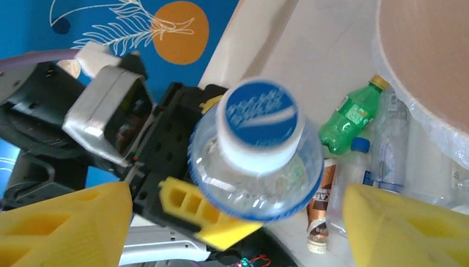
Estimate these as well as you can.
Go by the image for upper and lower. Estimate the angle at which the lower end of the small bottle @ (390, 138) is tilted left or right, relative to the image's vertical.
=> left by 4°
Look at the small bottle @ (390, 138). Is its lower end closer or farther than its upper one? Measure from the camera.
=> closer
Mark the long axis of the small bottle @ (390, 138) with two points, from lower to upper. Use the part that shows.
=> (387, 190) and (394, 88)
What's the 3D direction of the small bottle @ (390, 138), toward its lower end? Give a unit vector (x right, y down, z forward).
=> [-0.24, 0.95, -0.19]
